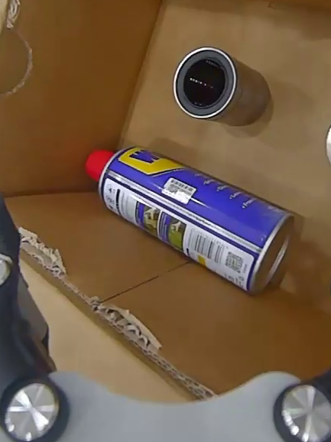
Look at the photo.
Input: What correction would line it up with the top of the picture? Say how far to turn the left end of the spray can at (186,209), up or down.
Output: Turn it 28 degrees down
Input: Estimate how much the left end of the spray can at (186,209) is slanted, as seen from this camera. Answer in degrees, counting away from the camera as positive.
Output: 29
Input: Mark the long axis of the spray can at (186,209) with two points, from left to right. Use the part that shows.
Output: (88,157) and (285,262)
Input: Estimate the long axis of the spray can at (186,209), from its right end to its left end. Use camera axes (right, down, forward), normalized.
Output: x=-0.77, y=-0.44, z=0.47
